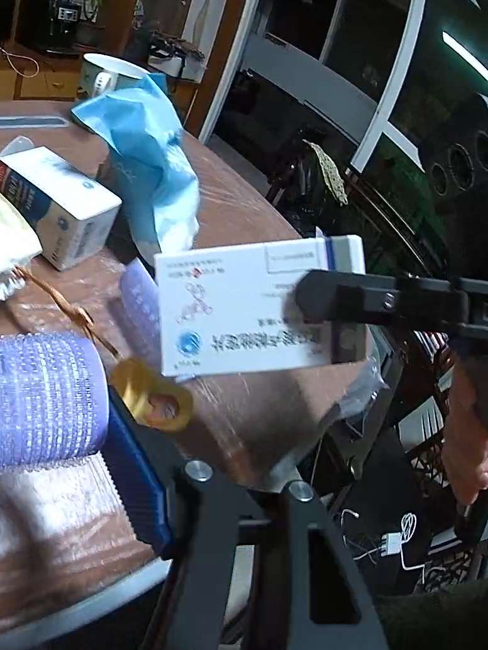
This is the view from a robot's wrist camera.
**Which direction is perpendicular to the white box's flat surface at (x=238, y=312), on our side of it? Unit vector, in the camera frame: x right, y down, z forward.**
x=0.08, y=0.07, z=-0.99

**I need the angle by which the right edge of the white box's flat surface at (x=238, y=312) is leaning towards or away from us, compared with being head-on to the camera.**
4 degrees away

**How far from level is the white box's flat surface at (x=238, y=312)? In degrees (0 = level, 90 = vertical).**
56 degrees

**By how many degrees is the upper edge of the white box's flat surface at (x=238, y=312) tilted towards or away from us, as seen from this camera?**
2 degrees towards

